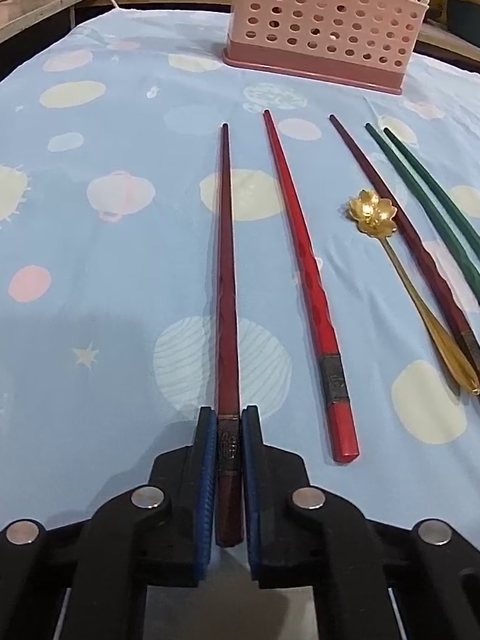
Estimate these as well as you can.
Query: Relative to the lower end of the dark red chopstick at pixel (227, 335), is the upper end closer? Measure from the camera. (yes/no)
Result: no
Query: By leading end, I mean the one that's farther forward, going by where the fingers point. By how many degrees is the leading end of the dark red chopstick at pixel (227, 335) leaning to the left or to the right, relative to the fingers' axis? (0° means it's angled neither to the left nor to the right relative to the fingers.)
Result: left by 1°
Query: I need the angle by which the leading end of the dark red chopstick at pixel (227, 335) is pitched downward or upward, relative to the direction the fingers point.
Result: up by 35°
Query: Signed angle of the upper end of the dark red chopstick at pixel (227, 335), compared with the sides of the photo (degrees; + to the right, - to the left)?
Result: -1
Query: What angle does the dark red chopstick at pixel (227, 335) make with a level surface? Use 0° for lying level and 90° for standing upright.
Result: 3°
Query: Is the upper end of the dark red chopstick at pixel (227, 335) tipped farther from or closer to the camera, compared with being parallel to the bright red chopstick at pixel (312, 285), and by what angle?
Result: farther by 2°
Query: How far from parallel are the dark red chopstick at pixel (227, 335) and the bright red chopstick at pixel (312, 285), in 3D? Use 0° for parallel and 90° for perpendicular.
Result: 3°
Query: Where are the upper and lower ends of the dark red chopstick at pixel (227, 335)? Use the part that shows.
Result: (224, 123) and (230, 546)
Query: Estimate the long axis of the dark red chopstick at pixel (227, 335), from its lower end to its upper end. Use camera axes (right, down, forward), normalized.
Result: (-0.03, -0.78, 0.62)
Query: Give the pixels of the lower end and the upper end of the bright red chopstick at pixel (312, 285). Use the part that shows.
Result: (348, 462) and (265, 110)
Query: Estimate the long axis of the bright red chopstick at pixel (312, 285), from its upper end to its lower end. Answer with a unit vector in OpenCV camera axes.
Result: (0.07, 0.81, -0.59)
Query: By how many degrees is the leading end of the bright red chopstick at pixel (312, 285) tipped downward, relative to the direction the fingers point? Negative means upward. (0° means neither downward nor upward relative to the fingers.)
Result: -37
